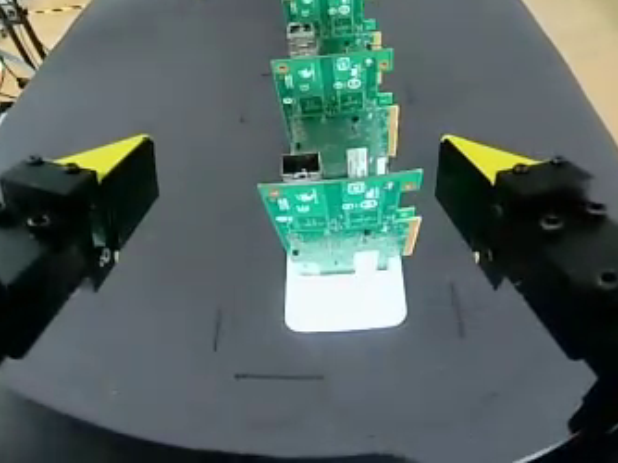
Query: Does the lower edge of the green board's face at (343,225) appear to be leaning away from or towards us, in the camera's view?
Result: Away from us.
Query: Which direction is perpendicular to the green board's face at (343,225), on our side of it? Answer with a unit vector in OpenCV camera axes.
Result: x=0.00, y=0.91, z=-0.42
